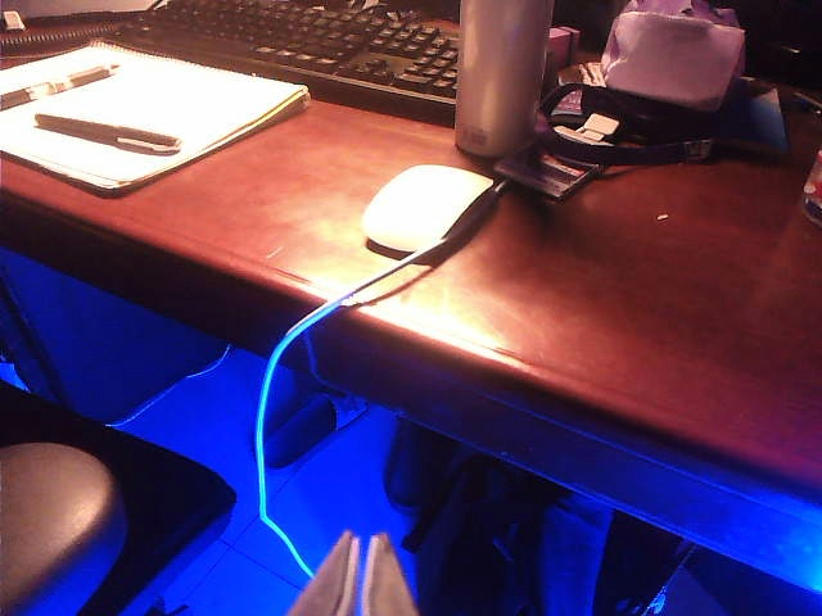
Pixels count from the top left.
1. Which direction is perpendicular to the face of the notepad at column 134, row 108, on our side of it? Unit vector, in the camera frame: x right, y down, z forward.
[0.00, -0.76, -0.65]
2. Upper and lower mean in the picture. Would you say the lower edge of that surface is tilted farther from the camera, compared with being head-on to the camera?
No
